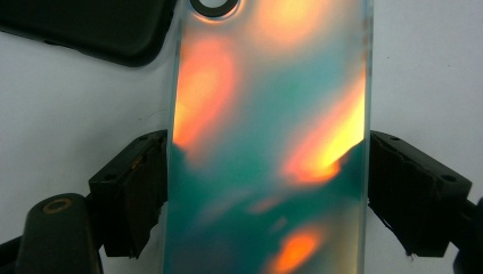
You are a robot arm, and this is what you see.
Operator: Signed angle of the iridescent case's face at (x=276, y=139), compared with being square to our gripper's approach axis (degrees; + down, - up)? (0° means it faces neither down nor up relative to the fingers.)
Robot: -22
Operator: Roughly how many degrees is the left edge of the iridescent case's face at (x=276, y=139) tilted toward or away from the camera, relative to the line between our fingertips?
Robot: 1° away
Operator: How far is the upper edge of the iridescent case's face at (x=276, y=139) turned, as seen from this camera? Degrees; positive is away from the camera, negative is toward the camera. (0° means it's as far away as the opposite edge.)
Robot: 4
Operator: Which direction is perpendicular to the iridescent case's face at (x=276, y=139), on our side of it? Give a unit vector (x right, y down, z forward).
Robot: x=-0.02, y=-0.07, z=-1.00
